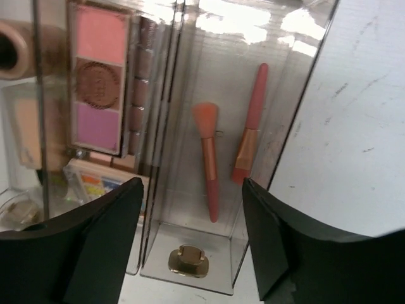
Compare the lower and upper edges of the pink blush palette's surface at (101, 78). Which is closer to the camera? The upper edge.
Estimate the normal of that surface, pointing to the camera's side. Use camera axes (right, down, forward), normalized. [-0.07, 0.42, -0.91]
